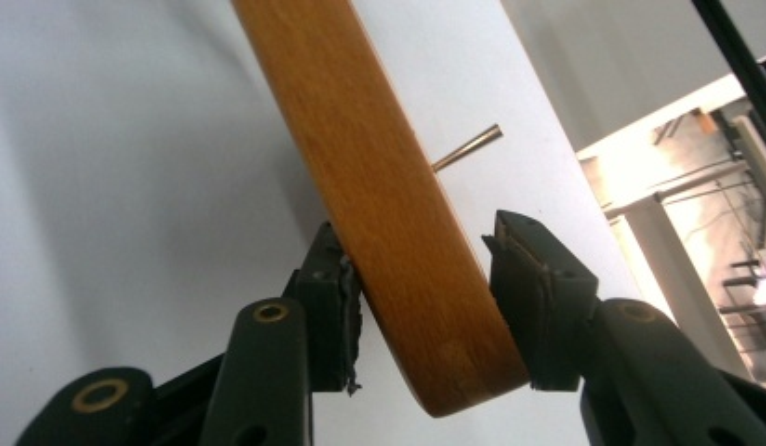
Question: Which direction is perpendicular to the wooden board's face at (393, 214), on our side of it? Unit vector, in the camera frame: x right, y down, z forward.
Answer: (0.00, -0.08, -1.00)

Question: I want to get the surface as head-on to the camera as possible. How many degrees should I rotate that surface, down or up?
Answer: Turn it 6° down.

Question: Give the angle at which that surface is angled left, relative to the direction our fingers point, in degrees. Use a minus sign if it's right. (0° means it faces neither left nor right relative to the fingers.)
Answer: -1

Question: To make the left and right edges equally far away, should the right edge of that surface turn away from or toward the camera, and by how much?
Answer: Turn it 1° toward the camera.

